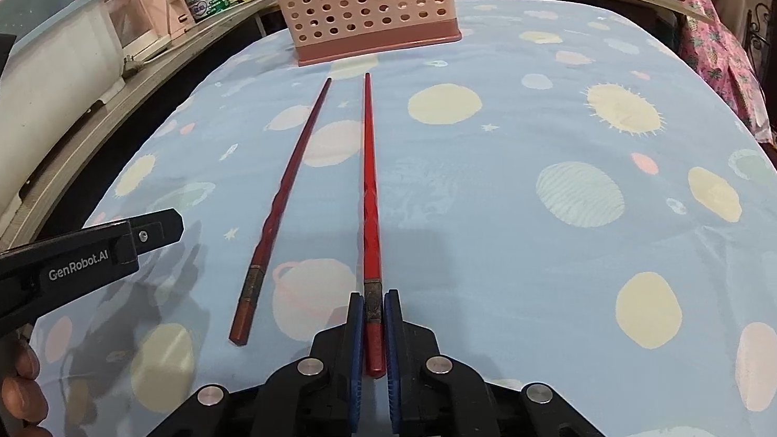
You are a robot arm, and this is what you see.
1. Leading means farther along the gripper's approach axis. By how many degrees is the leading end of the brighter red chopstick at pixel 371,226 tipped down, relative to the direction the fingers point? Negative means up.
-34
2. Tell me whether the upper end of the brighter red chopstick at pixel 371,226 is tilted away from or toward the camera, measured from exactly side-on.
away
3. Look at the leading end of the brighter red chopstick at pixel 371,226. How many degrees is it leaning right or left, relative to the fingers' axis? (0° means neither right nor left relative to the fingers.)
2° left
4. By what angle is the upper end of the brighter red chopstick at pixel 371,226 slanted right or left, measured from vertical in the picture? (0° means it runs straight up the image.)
2° left
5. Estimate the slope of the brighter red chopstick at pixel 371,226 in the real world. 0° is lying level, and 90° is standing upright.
1°
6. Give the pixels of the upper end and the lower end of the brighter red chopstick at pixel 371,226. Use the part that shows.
366,73 and 375,378
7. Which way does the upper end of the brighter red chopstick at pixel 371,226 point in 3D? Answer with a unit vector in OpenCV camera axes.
(-0.06, -0.75, 0.66)
